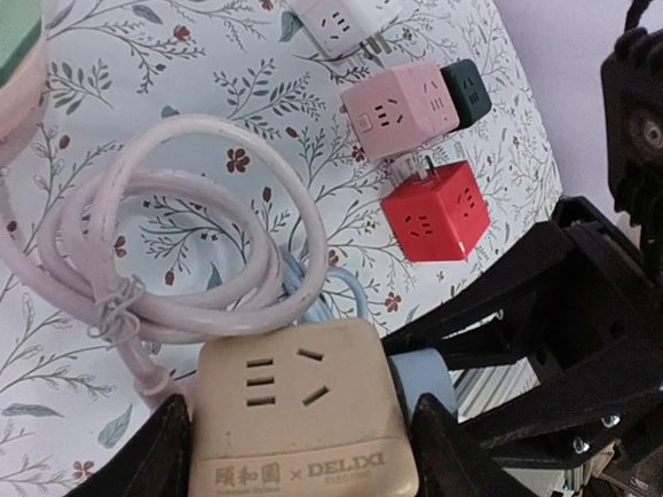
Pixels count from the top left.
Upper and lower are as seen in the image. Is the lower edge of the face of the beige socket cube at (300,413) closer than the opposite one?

yes

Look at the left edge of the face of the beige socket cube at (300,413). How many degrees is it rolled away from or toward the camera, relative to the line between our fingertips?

away from the camera by 6 degrees

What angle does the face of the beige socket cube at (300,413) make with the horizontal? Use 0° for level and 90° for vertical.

59 degrees

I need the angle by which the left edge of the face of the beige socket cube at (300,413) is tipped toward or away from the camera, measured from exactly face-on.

away from the camera by 7 degrees

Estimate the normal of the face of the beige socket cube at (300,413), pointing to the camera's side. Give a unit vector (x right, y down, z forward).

[-0.06, -0.75, -0.66]

